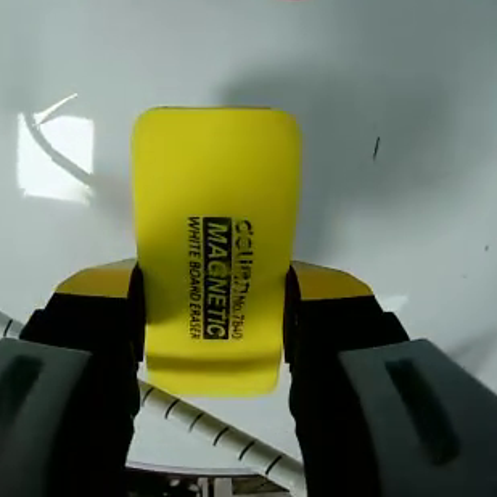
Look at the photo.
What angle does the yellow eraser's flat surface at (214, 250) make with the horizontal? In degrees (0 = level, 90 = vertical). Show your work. Normal (right, down, forward): x=0.09, y=0.36, z=-0.93
Up: x=0.11, y=0.44, z=-0.89
Result: 5°.
